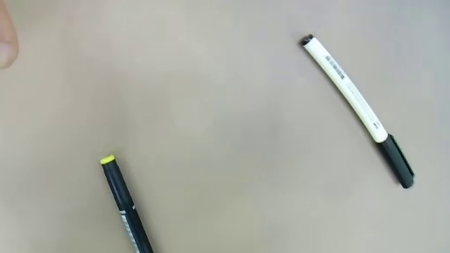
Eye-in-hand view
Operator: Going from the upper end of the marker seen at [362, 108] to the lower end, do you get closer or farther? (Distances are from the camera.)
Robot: Farther.
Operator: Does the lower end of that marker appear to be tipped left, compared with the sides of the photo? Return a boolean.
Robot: False
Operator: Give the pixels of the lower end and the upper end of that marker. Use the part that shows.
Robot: [411, 186] and [304, 37]
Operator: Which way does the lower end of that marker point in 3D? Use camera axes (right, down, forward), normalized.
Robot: [0.71, 0.68, 0.19]
